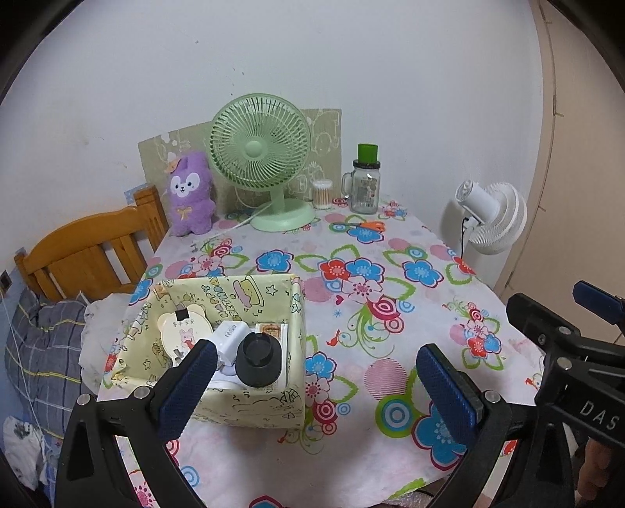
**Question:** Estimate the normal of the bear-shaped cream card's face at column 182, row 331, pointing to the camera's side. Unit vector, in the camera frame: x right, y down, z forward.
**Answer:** (0.58, -0.27, -0.77)

